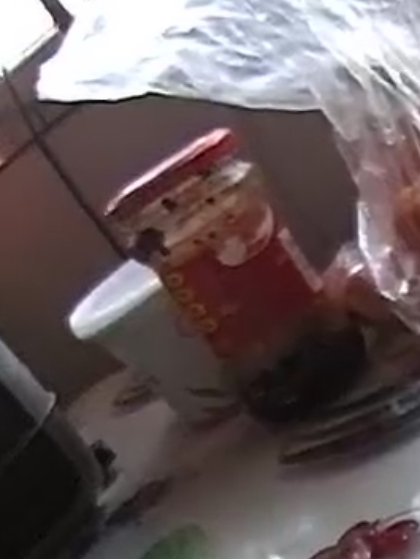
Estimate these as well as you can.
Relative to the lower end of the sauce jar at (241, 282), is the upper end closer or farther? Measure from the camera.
Closer.
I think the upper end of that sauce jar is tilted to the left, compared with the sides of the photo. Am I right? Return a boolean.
True
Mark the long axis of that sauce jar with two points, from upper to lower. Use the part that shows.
(166, 158) and (318, 408)
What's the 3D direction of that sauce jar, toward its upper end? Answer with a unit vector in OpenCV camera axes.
x=-0.52, y=-0.83, z=-0.21
